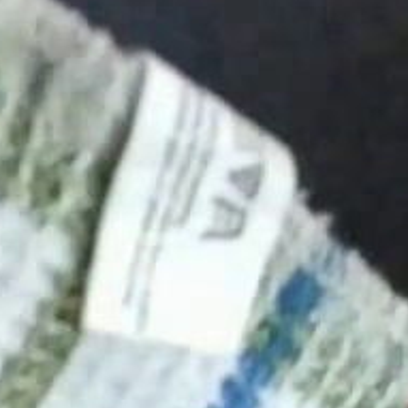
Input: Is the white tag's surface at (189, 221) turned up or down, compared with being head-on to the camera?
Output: Down.
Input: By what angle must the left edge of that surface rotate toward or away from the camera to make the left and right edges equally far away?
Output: Turn it away from the camera by 27°.
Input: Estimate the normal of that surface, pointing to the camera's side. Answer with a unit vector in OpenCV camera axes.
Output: x=0.46, y=0.17, z=-0.87
